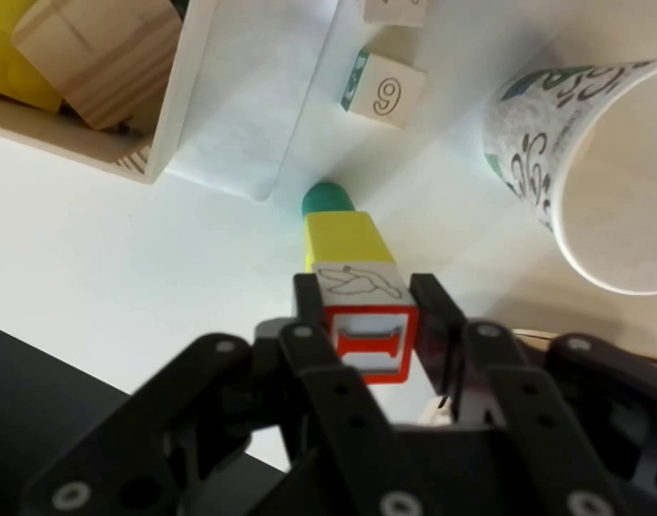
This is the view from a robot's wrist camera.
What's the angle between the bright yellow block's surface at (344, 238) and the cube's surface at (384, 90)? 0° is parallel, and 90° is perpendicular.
89°
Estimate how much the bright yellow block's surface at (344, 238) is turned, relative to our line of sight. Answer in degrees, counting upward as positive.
68
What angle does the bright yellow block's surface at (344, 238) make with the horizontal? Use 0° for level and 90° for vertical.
90°
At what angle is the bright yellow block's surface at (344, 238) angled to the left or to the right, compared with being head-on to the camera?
Right by 1°
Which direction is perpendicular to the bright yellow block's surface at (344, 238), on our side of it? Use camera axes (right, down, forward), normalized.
[0.00, -0.91, -0.42]
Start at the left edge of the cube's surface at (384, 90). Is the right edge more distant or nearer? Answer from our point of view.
More distant
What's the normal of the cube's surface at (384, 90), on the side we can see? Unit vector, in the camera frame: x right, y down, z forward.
[0.14, 0.40, -0.90]
